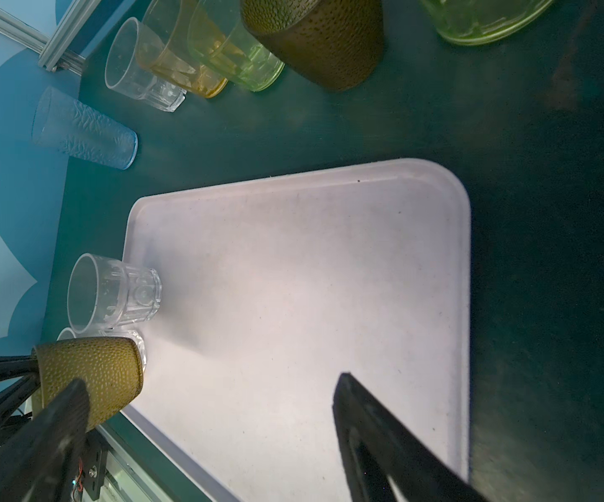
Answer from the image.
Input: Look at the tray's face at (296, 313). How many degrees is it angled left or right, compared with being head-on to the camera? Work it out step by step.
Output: Normal (right, down, forward): (-0.45, -0.11, -0.89)
Result: 28 degrees left
